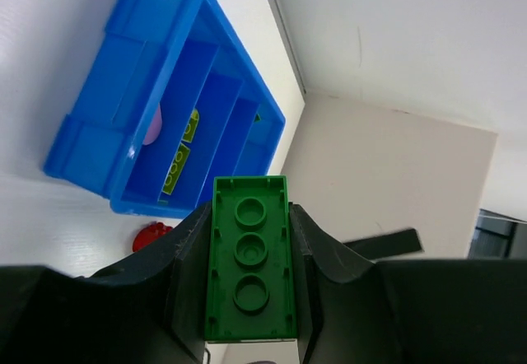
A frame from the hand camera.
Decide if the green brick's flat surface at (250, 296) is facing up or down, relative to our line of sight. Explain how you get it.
Normal (right, down, forward): x=-0.02, y=-0.55, z=-0.84
Result: Up

